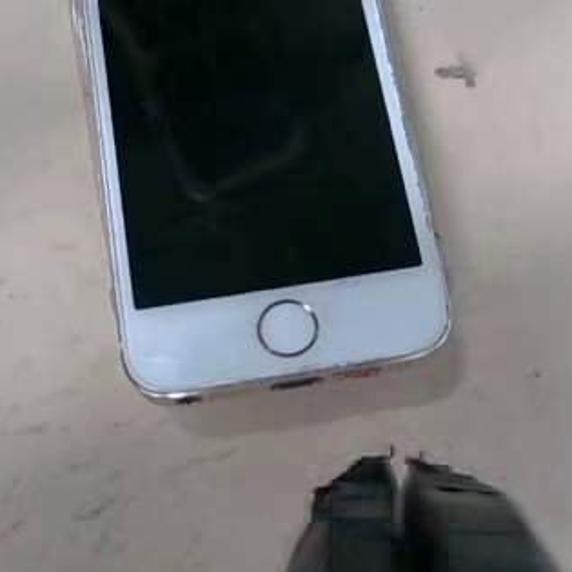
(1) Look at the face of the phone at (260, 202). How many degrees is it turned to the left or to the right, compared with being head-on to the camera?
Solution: To the left by 3°
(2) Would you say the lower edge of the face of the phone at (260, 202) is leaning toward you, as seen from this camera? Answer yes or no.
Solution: Yes
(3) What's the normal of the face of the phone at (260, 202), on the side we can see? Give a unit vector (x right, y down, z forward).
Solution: (-0.02, -0.36, -0.93)
